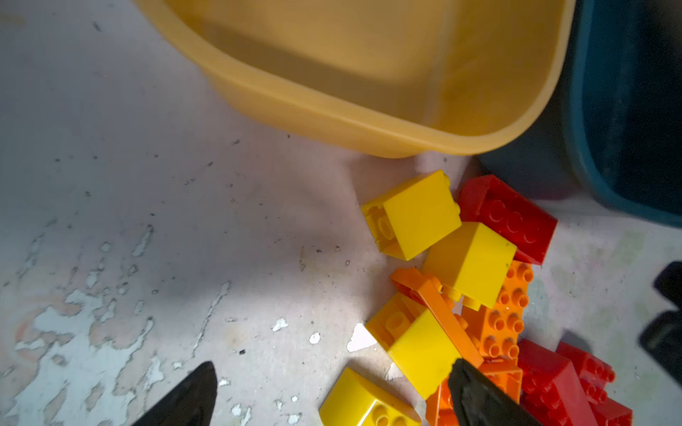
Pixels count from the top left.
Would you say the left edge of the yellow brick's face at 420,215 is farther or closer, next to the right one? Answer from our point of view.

closer

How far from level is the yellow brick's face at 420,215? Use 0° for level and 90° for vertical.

1 degree

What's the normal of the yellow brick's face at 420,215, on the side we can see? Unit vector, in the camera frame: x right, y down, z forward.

[0.28, -0.01, -0.96]

